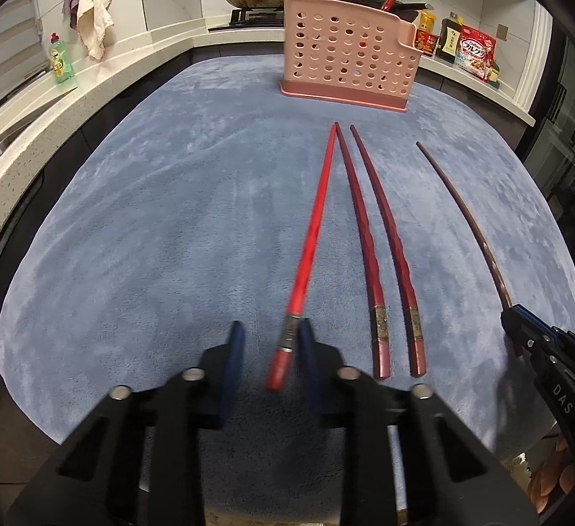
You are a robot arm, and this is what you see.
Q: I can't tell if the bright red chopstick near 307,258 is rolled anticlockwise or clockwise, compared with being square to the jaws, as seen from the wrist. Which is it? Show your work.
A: Ends: upper 334,124; lower 272,391
Axis, lower to upper (right, down, forward): x=0.23, y=-0.83, z=0.50
Fingers: x=-0.08, y=-0.27, z=0.96
Result: Clockwise.
